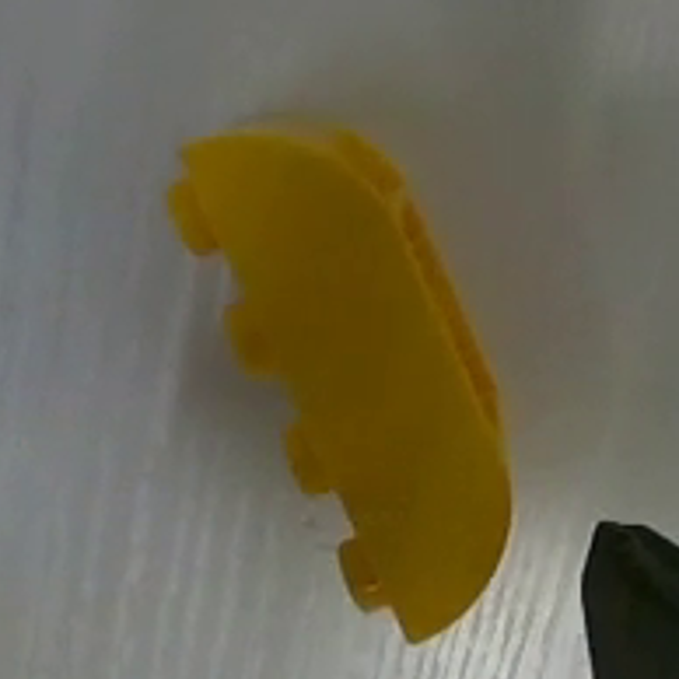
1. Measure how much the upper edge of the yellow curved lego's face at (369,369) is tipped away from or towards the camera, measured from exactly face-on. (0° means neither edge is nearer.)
16 degrees towards.
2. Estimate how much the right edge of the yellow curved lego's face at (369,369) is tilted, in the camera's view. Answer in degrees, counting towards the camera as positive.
5
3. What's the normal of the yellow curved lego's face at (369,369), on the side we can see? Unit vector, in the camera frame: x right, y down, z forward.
x=-0.11, y=0.26, z=-0.96
